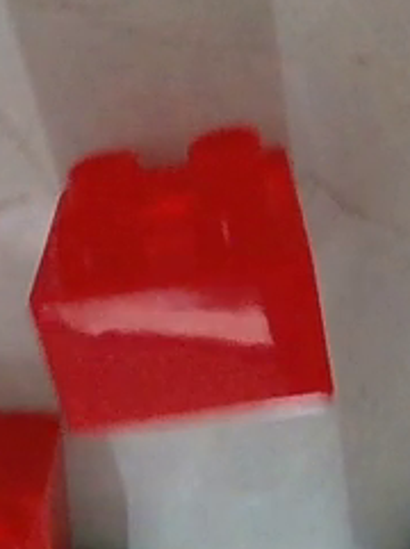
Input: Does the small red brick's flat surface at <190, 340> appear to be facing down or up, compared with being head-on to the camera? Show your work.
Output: Normal (right, down, forward): [0.06, 0.47, -0.88]
Result: Down.
